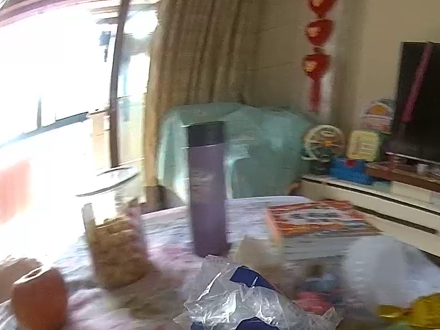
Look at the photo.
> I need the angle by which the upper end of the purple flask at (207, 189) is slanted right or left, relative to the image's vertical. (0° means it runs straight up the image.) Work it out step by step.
Ends: upper (206, 122); lower (213, 257)
Result: Left by 3 degrees.
